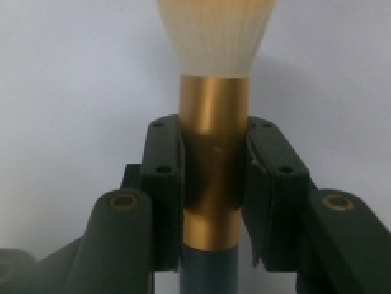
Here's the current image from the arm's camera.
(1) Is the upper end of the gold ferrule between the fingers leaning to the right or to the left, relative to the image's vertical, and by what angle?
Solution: to the right by 1 deg
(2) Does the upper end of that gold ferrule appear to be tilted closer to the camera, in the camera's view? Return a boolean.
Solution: true
